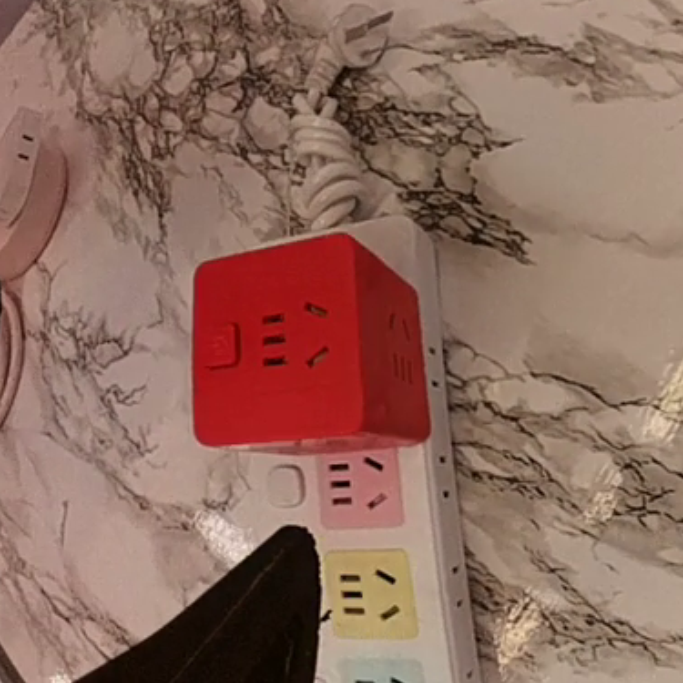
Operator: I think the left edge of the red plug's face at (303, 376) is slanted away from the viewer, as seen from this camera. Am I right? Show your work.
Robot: Normal (right, down, forward): [-0.43, -0.20, -0.88]
Result: yes
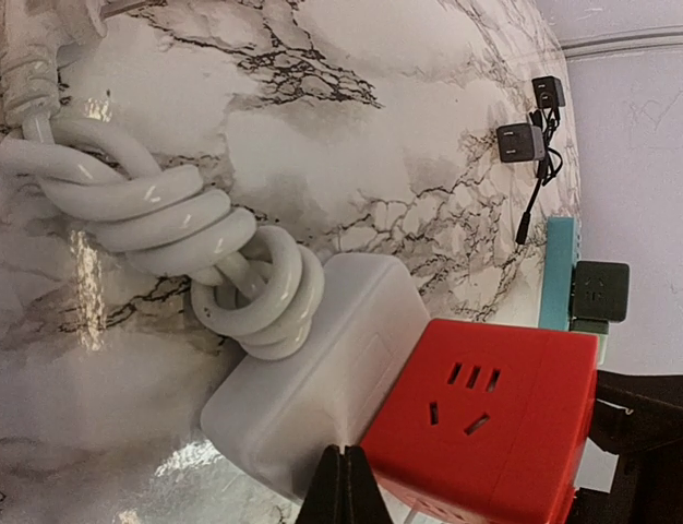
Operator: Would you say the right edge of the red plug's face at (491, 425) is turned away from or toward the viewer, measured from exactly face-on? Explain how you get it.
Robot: Normal (right, down, forward): [-0.44, -0.74, -0.51]
Result: toward
